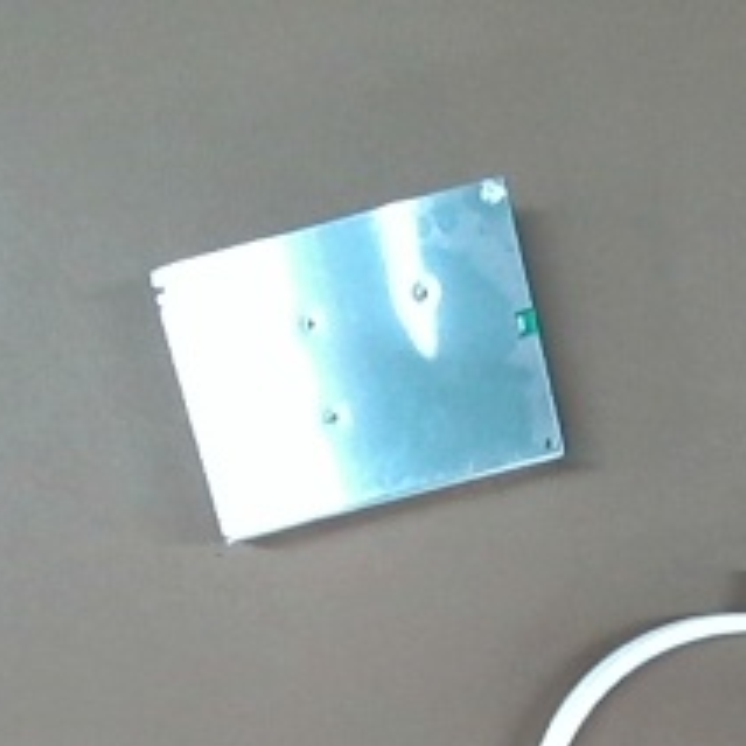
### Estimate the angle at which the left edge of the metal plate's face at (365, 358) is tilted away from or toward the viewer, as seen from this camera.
2 degrees away

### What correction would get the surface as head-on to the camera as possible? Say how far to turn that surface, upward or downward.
Turn it 5 degrees down

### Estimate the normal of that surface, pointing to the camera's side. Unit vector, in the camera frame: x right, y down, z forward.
[-0.03, -0.08, -1.00]

